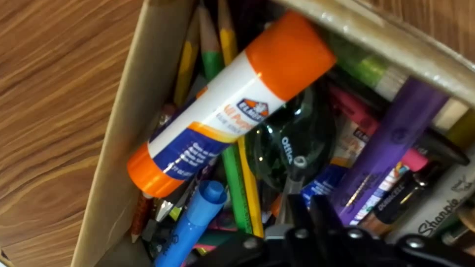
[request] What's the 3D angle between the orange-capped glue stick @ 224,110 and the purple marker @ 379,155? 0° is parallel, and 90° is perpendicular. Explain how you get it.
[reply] Ends: left 136,185; right 316,31
Axis, right to left (right, down, forward): [-0.73, 0.58, 0.36]
Other ends: upper 430,85; lower 334,218
Other axis, lower to upper: [0.30, -0.79, -0.53]
Result: 29 deg
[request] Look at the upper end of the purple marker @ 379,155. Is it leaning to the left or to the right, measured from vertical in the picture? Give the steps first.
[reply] Ends: upper 430,85; lower 334,218
Result: right
